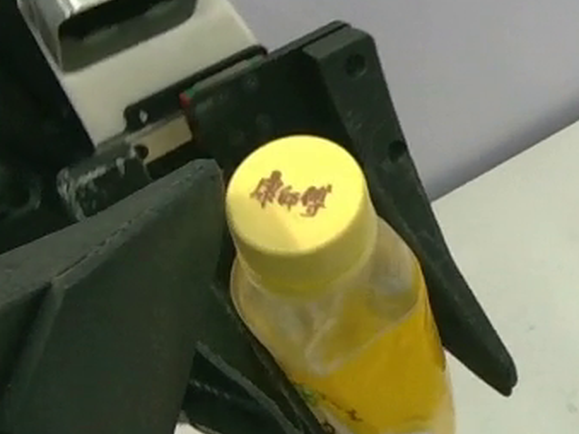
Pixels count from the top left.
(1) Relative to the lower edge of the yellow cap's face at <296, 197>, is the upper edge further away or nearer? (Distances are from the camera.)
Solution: Further away
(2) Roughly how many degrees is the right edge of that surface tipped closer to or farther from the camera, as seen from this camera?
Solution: Closer to the camera by 10°
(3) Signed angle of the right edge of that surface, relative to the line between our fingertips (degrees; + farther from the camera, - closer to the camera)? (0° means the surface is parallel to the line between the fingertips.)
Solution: 0
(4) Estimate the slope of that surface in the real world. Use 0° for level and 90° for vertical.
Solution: 19°
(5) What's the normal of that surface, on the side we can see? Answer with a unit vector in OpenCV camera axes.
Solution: [-0.16, -0.46, -0.88]
